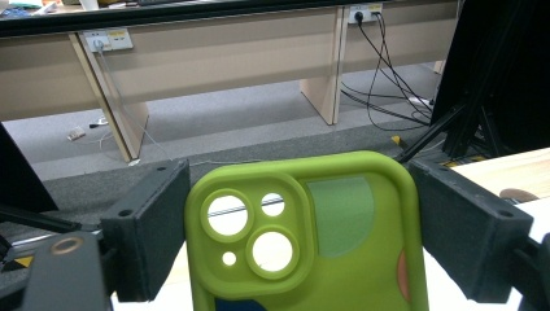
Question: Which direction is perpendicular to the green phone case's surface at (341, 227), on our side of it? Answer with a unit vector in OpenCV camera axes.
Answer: x=0.01, y=0.04, z=-1.00

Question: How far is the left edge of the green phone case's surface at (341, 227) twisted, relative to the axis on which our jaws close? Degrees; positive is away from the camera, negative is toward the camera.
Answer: 0

